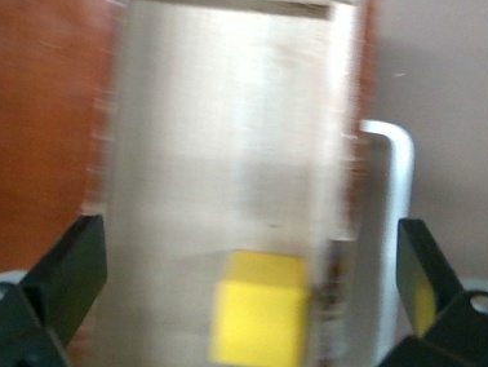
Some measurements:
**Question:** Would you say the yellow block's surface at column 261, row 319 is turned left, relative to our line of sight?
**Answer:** Yes

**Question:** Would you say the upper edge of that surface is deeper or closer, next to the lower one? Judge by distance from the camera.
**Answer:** Closer

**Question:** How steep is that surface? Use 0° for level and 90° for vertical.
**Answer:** 2 degrees

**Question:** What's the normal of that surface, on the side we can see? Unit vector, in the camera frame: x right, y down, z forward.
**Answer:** (-0.17, 0.23, -0.96)

